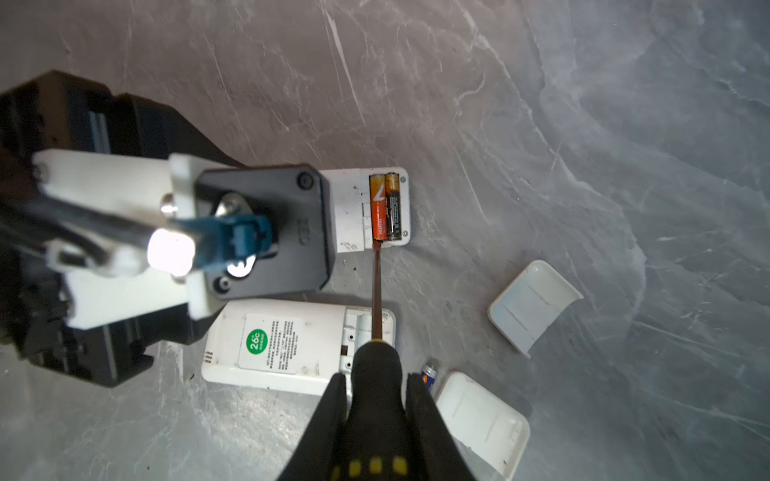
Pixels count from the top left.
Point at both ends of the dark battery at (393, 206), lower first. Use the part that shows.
(394, 240) and (392, 172)
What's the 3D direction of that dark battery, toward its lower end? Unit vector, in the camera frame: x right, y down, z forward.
x=0.04, y=0.99, z=0.12
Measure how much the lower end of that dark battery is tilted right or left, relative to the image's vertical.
2° right
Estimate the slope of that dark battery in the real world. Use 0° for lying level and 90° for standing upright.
21°
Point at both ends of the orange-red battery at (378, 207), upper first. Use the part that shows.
(377, 174) and (380, 240)
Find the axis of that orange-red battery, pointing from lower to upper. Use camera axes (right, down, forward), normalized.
x=-0.05, y=-1.00, z=-0.06
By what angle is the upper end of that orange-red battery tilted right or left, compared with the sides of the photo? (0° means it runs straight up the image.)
3° left
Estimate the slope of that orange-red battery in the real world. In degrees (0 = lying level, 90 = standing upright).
18°
